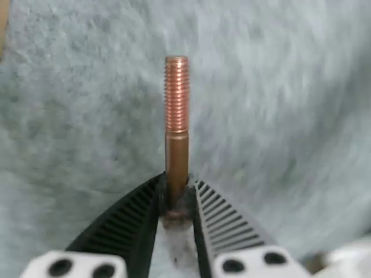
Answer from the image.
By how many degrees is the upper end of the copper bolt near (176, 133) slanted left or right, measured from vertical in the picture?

0°

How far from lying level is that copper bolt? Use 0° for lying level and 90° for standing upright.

5°

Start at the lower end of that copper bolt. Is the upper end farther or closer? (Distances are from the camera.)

Closer

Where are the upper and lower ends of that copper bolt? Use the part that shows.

(176, 56) and (177, 208)

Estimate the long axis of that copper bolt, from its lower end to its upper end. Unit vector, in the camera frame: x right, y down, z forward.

[0.01, -0.94, -0.33]

